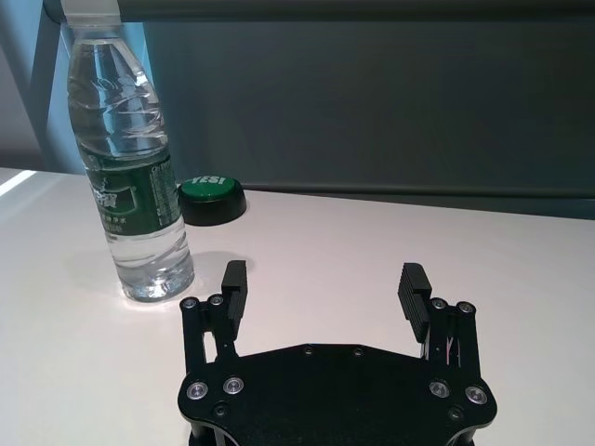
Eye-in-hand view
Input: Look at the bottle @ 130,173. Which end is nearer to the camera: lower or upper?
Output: The upper end.
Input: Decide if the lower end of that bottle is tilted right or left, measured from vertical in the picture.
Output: Right.
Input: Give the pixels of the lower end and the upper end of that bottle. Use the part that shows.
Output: 162,299 and 94,26
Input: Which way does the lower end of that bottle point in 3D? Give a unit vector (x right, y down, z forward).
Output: (0.03, 0.89, 0.45)
